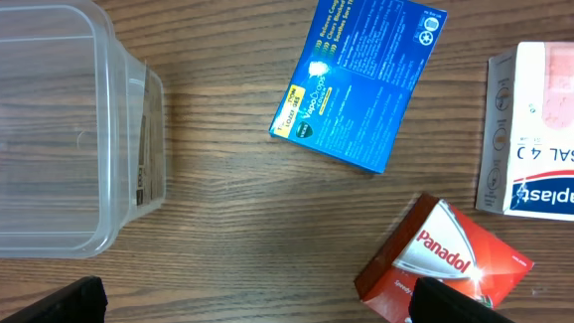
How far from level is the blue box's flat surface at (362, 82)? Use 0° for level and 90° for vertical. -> 1 deg
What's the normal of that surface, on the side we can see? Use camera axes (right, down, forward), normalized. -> (0.00, 0.00, -1.00)
